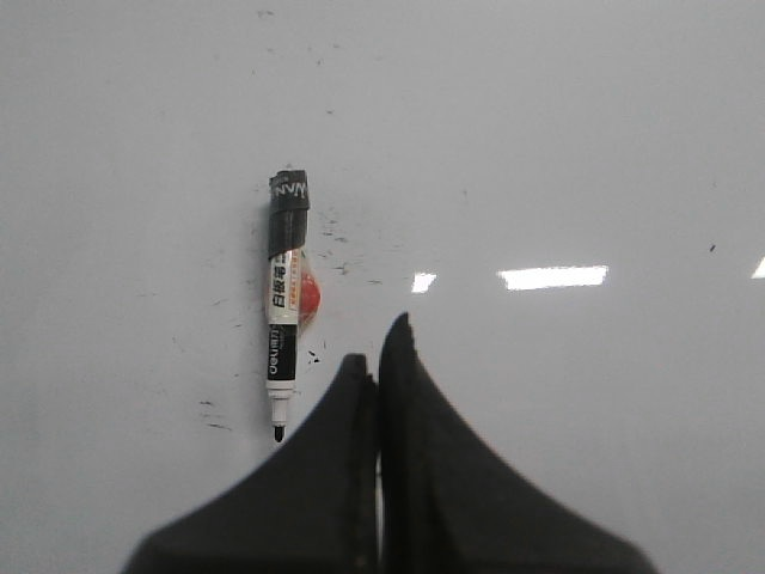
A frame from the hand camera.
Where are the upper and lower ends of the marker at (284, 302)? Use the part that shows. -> (290, 169) and (277, 440)
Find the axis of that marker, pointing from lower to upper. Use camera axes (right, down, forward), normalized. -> [0.03, -1.00, 0.05]
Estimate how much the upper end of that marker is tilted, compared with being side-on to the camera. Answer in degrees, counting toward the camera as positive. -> -1
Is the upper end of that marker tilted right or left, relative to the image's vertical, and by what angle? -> Right by 3°.
